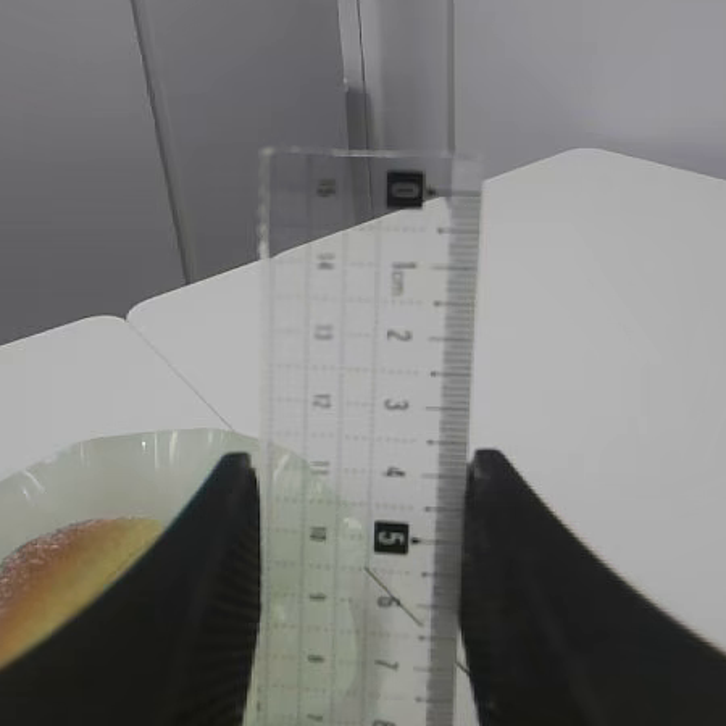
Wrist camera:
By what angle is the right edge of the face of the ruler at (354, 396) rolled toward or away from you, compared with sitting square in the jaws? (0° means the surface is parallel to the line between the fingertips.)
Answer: toward by 8 degrees
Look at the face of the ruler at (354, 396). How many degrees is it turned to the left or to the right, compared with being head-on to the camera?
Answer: left by 7 degrees
